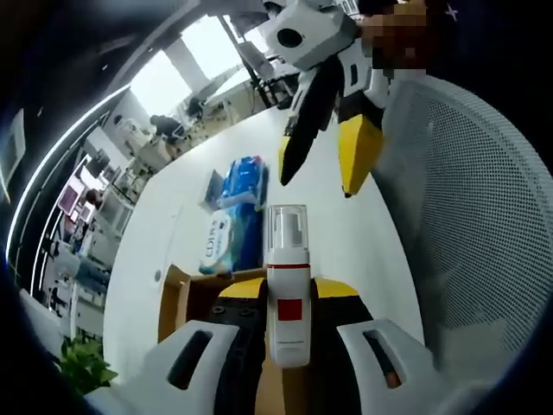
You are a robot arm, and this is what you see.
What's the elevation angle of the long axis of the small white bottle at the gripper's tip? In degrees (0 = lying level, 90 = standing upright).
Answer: 14 degrees
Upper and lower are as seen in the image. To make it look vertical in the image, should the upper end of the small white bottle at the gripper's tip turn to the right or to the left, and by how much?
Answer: 0 degrees
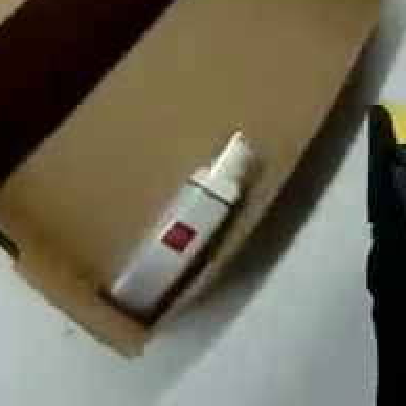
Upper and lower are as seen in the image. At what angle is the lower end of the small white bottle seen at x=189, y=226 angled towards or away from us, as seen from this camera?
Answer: 7 degrees towards
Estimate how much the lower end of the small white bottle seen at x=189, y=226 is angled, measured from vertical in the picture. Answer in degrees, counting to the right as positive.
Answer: -37
